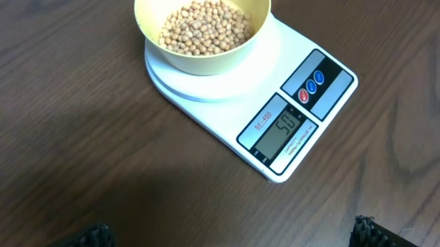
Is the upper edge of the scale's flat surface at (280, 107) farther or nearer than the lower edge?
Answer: Farther
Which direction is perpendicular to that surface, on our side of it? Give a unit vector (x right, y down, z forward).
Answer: (0.04, -0.35, -0.93)
